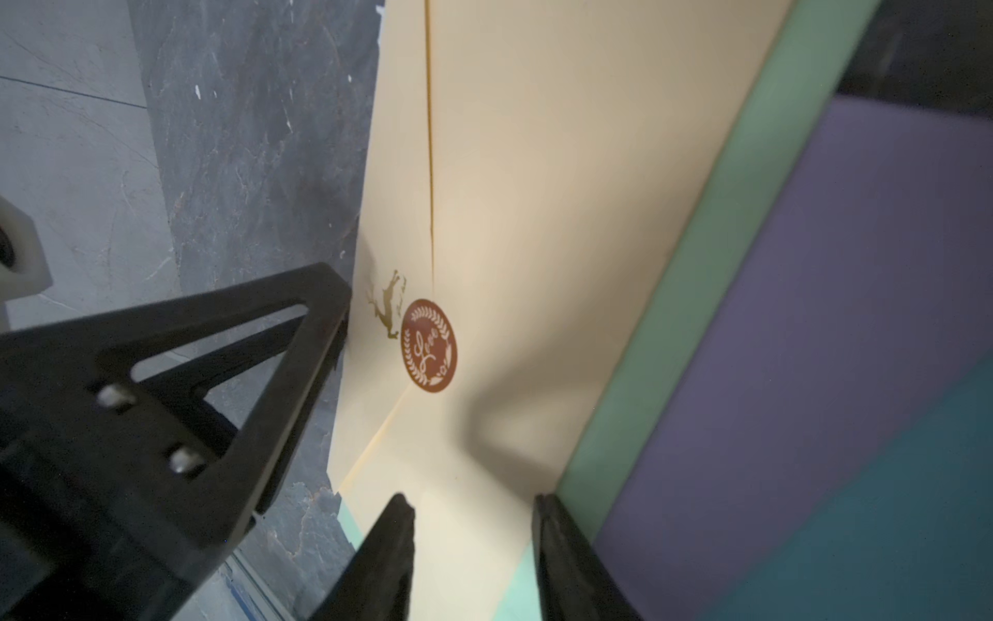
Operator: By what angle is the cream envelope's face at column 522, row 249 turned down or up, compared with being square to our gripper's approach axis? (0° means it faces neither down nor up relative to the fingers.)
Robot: Up by 13 degrees
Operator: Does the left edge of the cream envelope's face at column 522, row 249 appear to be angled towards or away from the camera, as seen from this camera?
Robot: Away from the camera
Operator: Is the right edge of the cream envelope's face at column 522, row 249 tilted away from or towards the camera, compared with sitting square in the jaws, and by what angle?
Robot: Towards the camera by 37 degrees
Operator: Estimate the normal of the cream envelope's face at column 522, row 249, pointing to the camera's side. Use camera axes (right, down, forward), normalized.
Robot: (-0.57, 0.18, -0.80)
